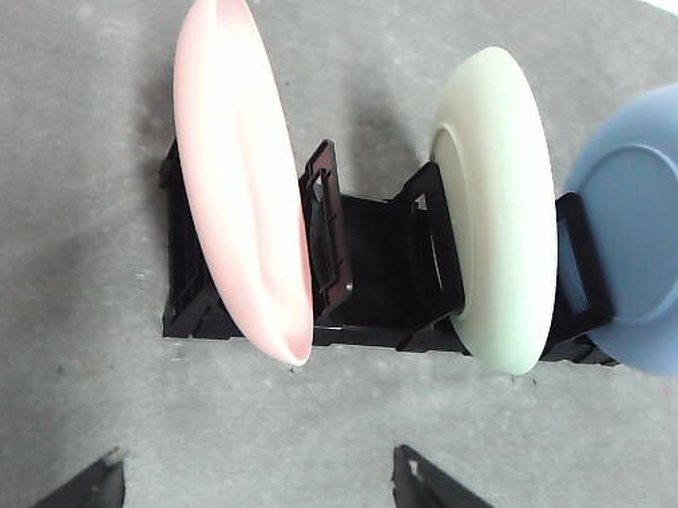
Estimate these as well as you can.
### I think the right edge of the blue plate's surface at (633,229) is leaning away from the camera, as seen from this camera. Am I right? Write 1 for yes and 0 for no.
0

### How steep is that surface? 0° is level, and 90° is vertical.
78°

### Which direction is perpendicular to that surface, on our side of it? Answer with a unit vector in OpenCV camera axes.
[-0.94, 0.01, -0.33]

